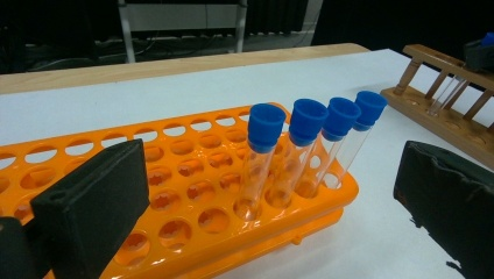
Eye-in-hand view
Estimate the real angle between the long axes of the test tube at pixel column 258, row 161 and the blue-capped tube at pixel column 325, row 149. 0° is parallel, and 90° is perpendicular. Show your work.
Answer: Ends: upper column 271, row 104; lower column 244, row 220
Axis, lower to upper (right, down, forward): [0.11, -0.69, -0.71]
Other ends: upper column 349, row 100; lower column 301, row 195
Other axis, lower to upper: [0.12, -0.70, -0.70]
Result: 1°
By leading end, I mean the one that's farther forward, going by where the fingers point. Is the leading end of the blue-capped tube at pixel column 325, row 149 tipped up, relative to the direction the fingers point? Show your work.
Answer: Ends: lower column 301, row 195; upper column 349, row 100
Axis, upper to lower (right, down, forward): [-0.12, 0.70, 0.70]
Fingers: [0.00, -0.30, 0.95]
Result: No
